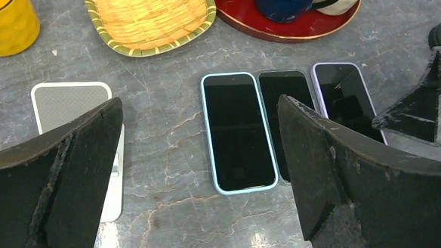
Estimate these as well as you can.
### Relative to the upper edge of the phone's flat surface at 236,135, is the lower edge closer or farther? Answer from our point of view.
Closer

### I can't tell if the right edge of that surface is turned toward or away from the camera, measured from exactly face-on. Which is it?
Away

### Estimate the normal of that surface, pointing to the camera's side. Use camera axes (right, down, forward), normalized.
[0.16, -0.30, -0.94]

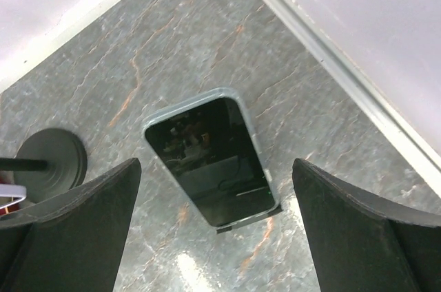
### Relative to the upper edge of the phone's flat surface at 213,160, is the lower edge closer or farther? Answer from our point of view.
Farther

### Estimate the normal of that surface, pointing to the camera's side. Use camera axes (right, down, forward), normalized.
[0.16, 0.66, -0.73]

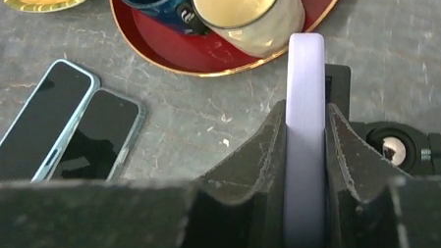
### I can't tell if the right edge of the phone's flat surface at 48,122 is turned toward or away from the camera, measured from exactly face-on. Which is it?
Toward

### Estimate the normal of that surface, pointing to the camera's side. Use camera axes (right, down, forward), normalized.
[-0.46, -0.18, -0.87]

